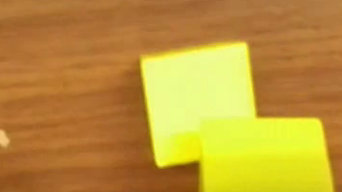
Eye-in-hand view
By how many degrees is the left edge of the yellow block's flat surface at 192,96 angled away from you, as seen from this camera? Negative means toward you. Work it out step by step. Normal (right, down, forward): x=-0.02, y=0.03, z=-1.00
Result: 0
